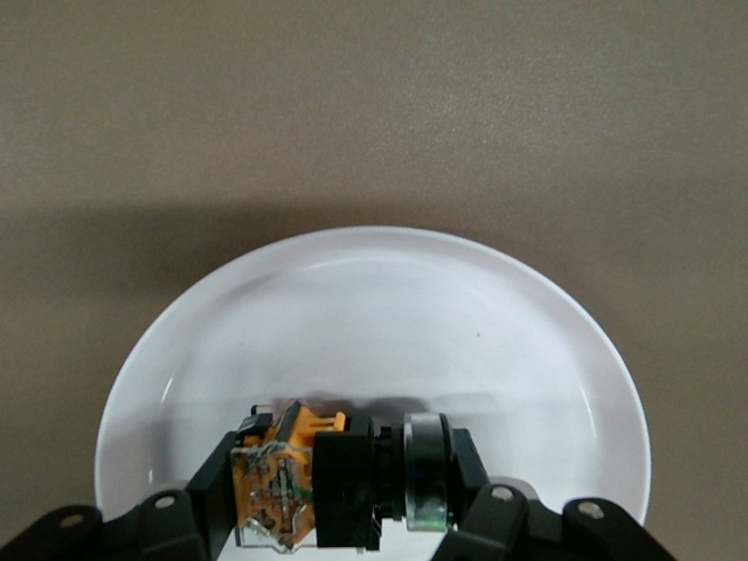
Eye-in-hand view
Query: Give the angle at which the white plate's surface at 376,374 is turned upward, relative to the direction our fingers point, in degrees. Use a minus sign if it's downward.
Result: -6
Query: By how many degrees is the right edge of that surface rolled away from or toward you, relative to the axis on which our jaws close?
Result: 0 degrees
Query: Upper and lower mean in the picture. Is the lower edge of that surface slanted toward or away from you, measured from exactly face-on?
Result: away from me
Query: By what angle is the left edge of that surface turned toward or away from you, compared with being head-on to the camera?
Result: toward me by 1 degree
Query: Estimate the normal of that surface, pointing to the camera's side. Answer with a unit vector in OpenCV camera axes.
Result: x=0.01, y=0.21, z=-0.98
